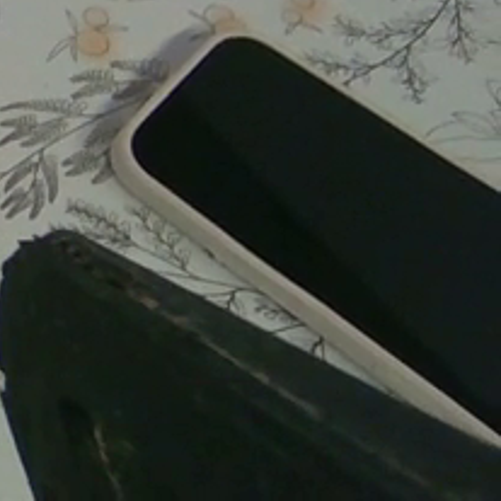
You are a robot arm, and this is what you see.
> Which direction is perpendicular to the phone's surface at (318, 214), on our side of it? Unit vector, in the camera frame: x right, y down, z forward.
(0.40, -0.34, -0.85)
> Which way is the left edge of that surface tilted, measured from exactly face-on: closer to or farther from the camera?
Closer to the camera
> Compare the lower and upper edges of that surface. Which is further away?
The upper edge
